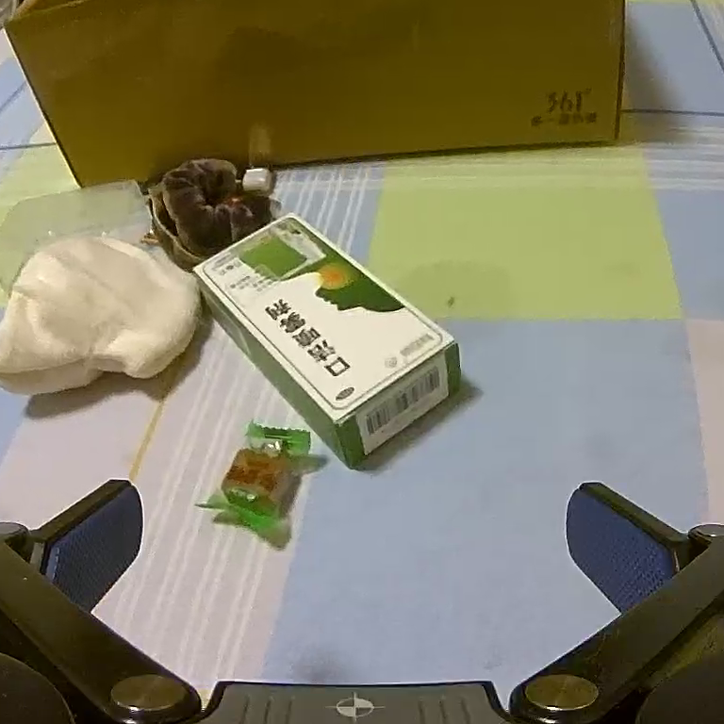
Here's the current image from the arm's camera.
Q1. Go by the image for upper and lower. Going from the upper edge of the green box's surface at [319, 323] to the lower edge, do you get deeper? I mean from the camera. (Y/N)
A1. N

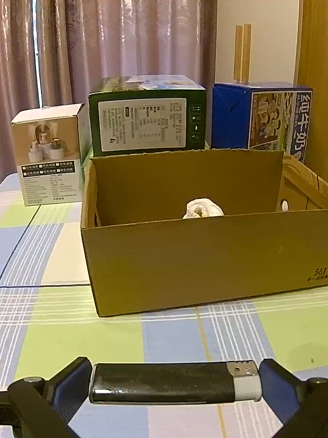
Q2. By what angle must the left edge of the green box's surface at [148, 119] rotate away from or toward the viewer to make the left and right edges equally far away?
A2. turn it away from the viewer by 2°

